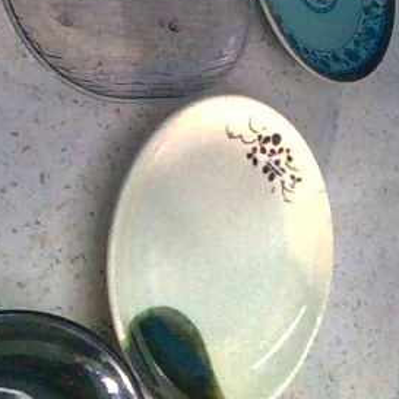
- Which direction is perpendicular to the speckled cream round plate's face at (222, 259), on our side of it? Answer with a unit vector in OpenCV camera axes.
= (0.67, 0.06, -0.74)
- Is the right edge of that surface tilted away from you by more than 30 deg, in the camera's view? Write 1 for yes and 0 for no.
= 1
